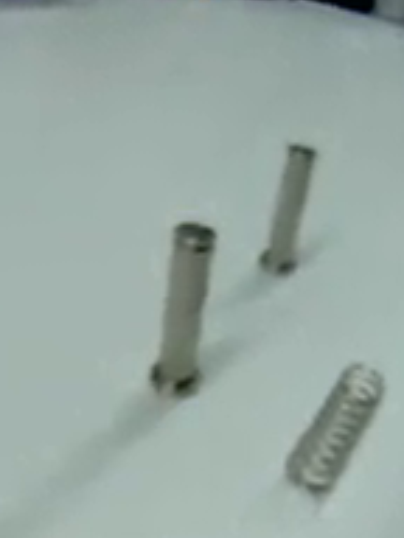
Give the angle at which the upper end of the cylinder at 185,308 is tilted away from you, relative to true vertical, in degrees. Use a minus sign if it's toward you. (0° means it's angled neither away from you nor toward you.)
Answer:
0
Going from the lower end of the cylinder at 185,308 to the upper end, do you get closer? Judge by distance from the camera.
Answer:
yes
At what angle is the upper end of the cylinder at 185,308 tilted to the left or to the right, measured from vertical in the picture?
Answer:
right by 7 degrees
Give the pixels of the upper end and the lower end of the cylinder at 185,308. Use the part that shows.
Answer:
195,223 and 174,394
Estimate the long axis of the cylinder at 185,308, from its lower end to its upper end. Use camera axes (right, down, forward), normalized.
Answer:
x=0.12, y=-0.84, z=-0.54
